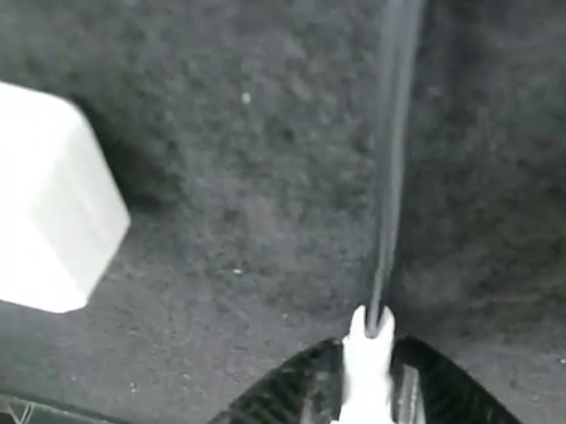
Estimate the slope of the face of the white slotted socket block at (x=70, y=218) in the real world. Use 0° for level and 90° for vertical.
90 deg
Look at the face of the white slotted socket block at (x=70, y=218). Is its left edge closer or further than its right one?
closer
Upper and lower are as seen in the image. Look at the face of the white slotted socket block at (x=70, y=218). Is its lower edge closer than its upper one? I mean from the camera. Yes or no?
no
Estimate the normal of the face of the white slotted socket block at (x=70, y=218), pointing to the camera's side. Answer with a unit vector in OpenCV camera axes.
x=0.96, y=0.20, z=-0.21
